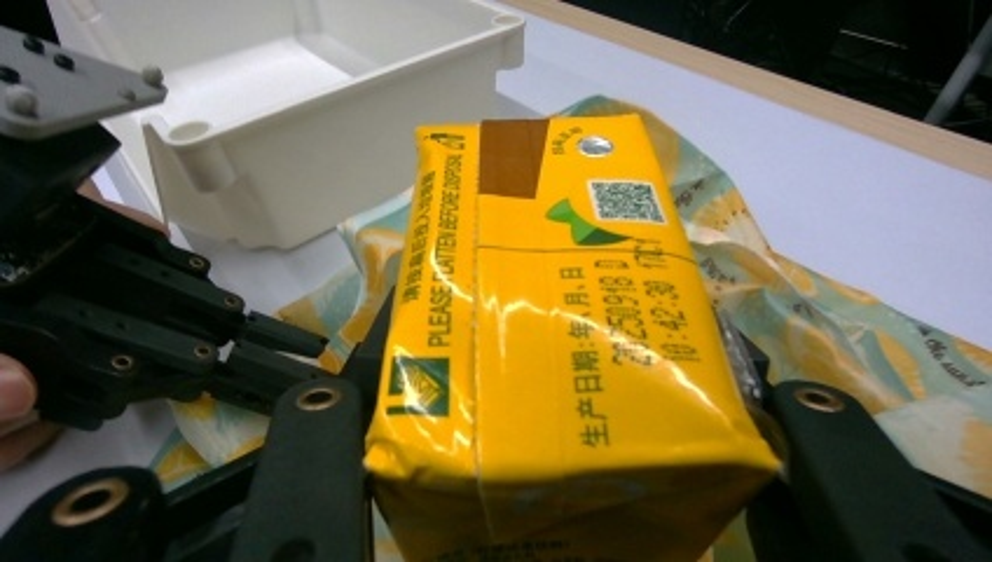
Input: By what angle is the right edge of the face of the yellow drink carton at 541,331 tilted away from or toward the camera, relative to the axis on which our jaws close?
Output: 3 degrees toward the camera
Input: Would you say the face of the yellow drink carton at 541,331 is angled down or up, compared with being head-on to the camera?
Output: up
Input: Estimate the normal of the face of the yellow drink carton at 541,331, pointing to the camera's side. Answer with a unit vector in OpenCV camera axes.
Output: (-0.04, -0.62, -0.78)
